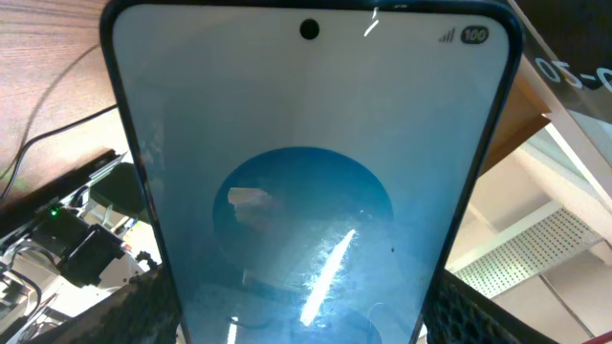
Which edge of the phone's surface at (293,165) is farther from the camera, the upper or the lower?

lower

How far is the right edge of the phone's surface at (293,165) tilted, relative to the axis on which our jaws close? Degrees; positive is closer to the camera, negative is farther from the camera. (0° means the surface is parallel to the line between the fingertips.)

1

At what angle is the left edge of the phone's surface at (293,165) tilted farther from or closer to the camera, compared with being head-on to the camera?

4° farther

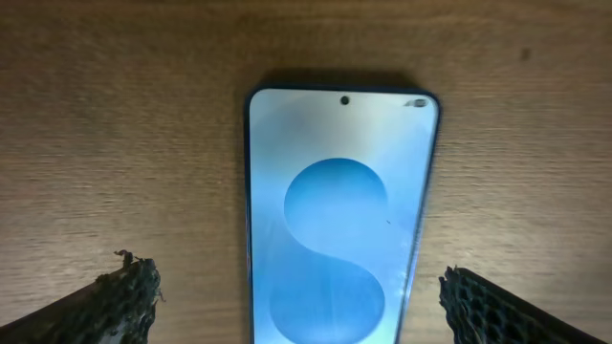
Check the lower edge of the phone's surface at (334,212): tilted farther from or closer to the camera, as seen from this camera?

farther

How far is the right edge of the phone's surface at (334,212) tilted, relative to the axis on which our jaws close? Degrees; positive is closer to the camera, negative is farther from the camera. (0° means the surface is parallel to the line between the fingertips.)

-1

